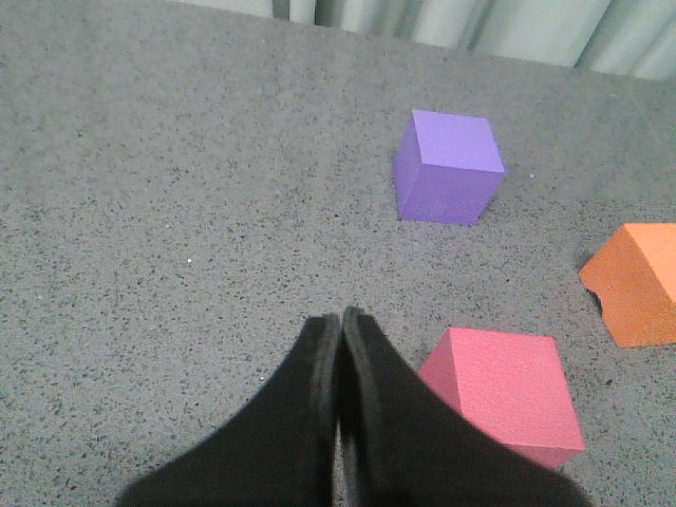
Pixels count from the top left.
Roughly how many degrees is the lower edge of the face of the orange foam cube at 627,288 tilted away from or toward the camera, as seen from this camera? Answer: 5 degrees away from the camera
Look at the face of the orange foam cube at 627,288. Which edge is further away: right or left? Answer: the left edge
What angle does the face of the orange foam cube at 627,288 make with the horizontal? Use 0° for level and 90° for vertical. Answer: 89 degrees
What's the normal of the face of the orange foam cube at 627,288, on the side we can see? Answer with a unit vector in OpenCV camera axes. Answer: [-0.97, 0.02, -0.24]
